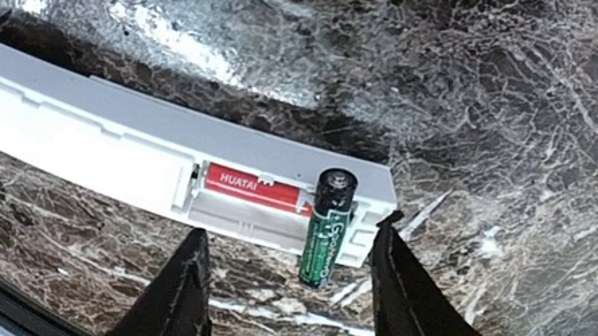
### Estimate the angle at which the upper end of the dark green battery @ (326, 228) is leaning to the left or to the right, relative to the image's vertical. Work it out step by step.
Ends: upper (342, 169); lower (310, 287)
Result: 15° to the right

